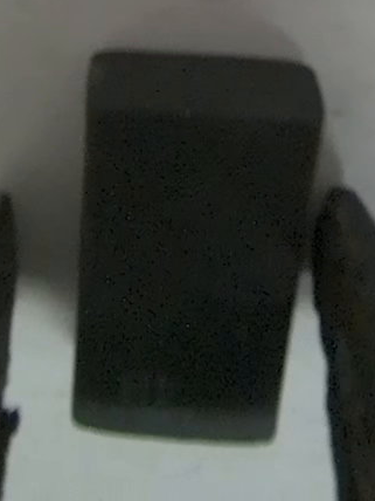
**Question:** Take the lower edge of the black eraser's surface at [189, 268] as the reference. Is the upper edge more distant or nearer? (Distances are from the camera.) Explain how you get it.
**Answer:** Normal (right, down, forward): x=0.00, y=0.70, z=-0.71
Result: nearer

